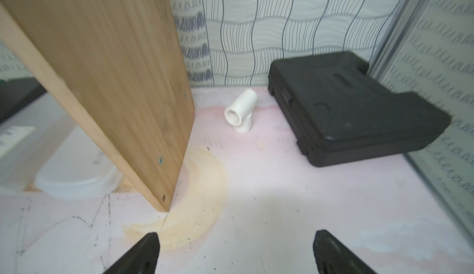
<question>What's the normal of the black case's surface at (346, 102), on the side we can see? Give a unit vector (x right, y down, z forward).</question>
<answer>[-0.04, -0.70, -0.71]</answer>
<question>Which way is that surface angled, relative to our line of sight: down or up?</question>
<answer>Up</answer>
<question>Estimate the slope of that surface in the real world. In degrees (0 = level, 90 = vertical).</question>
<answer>1°</answer>
